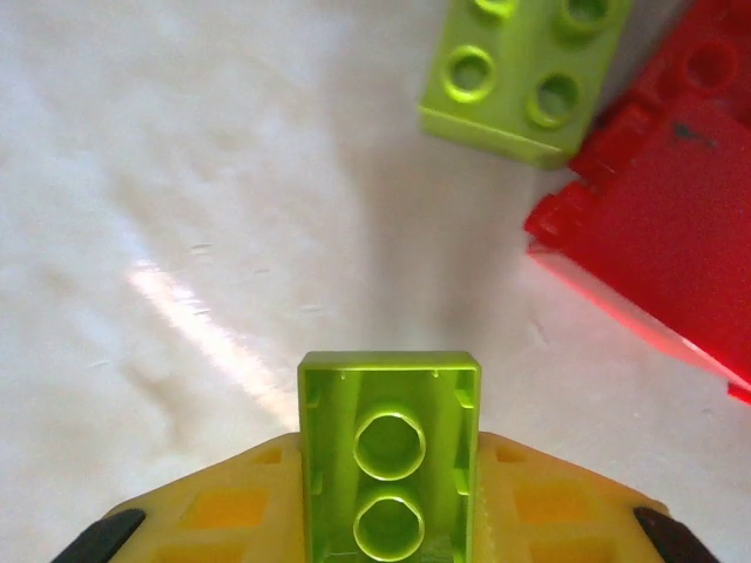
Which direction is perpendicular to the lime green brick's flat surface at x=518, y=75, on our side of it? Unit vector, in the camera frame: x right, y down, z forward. [-0.07, 0.06, -1.00]
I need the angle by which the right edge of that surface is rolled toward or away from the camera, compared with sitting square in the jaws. 4° toward.
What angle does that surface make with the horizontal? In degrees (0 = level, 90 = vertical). 3°.
